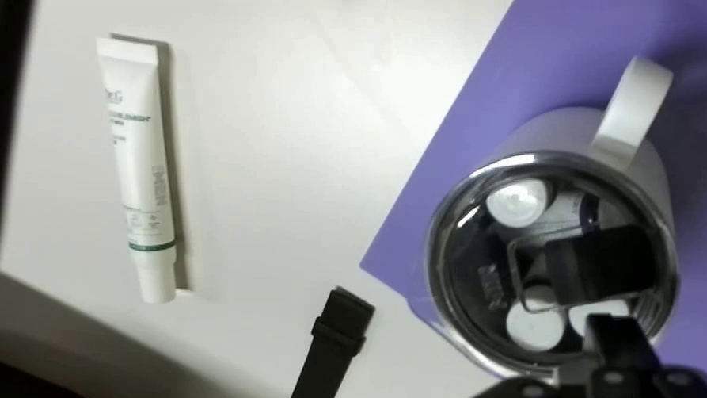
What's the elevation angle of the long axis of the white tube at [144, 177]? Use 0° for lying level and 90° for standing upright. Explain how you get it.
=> Ends: lower [162, 302]; upper [125, 39]
Axis, upper to lower (right, down, forward): x=-0.02, y=0.96, z=0.28
Up: x=-0.43, y=0.29, z=-0.85
Result: 3 deg
